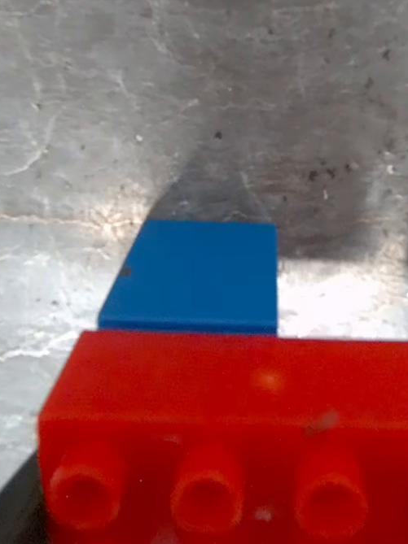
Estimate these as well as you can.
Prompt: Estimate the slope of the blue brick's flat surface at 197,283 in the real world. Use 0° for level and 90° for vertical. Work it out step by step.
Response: Normal (right, down, forward): (-0.02, -0.83, -0.55)
Up: (-0.12, 0.49, -0.87)
Result: 86°

